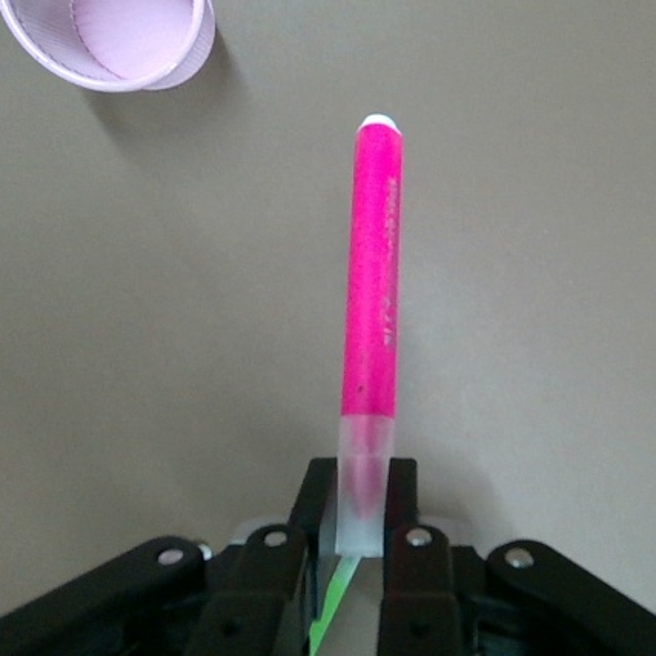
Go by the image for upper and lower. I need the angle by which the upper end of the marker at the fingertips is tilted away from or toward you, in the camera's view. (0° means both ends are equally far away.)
6 degrees away
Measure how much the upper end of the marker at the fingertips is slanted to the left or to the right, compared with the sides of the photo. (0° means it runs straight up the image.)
2 degrees right
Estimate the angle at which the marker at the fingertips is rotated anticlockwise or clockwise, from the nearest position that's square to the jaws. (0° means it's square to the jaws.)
3 degrees clockwise
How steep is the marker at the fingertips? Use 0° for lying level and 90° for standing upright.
26 degrees
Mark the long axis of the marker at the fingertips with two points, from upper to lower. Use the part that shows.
[377, 115] and [360, 556]
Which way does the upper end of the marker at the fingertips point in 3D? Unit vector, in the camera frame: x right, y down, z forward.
(0.04, -0.99, 0.10)
